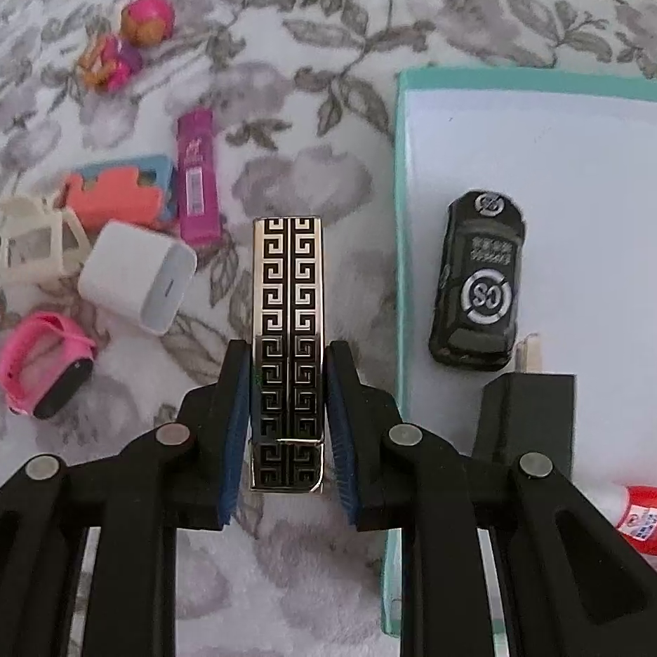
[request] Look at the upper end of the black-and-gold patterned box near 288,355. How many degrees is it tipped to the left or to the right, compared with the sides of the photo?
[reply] 0 degrees
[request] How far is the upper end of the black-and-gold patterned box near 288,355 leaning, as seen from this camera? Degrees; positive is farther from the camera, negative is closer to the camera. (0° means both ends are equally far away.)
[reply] 1
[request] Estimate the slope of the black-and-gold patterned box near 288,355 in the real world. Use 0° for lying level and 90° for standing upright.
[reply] 7 degrees
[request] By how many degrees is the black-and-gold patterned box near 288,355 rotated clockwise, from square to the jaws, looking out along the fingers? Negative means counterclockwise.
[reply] 0
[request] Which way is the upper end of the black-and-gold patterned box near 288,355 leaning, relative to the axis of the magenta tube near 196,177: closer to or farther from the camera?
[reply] Closer
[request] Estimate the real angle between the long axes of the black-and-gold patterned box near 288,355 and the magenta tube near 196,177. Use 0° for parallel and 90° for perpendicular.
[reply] 13 degrees
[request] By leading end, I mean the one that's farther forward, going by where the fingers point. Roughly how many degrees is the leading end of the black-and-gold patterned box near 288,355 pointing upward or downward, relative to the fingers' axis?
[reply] Up by 59 degrees
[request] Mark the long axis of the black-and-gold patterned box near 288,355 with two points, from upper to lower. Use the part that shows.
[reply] 288,216 and 287,493
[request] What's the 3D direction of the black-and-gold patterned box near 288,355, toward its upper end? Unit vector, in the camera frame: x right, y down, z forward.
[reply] (-0.01, -1.00, 0.08)
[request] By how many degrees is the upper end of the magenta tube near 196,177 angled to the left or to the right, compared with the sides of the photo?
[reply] Left by 3 degrees
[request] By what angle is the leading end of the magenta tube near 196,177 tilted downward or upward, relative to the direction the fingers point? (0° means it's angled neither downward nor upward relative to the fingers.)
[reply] Up by 49 degrees
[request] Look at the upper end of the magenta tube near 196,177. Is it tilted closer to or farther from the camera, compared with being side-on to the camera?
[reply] Farther
